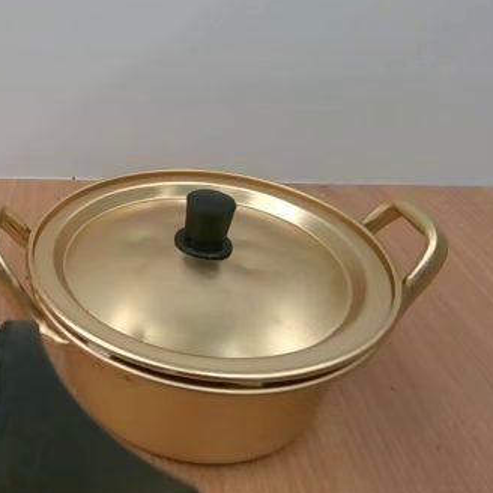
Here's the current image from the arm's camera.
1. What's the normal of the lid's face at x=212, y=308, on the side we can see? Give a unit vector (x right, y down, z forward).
x=0.16, y=-0.83, z=-0.53
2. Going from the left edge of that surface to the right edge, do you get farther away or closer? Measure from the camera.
farther away
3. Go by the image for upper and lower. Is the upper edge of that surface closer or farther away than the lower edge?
farther away
